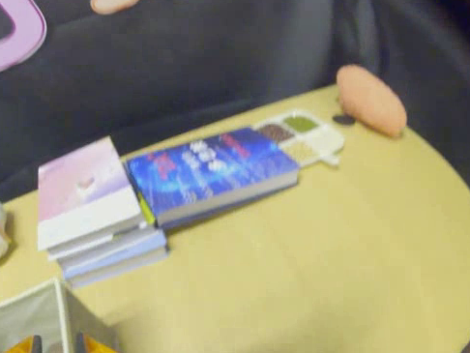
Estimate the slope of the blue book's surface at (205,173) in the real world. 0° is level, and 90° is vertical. 9°
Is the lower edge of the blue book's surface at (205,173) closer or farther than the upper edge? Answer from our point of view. closer
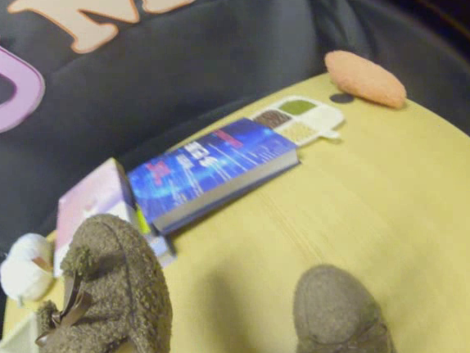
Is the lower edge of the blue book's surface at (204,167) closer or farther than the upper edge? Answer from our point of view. closer
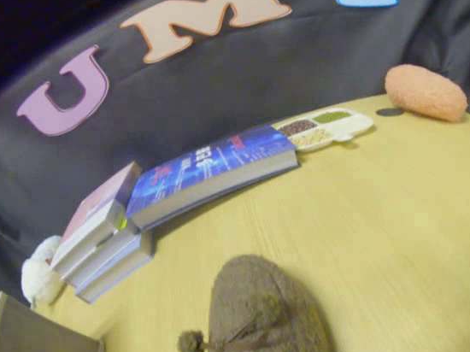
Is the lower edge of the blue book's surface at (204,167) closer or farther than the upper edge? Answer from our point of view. closer
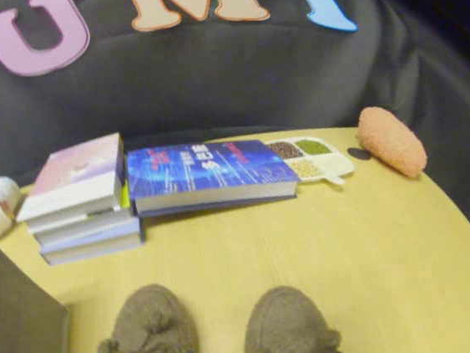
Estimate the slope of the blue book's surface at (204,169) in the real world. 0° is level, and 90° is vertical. 9°
